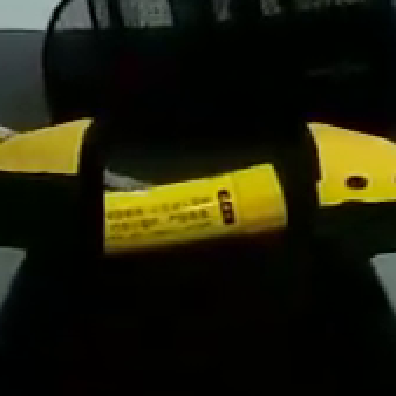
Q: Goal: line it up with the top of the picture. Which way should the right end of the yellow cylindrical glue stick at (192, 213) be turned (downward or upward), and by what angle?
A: Turn it down by 9 deg.
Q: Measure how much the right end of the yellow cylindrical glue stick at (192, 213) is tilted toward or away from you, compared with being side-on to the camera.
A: Toward by 4 deg.
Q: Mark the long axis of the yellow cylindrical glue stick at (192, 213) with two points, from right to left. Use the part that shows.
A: (282, 196) and (102, 224)
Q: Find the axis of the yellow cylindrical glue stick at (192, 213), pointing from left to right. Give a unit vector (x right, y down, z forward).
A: x=0.98, y=-0.17, z=-0.05
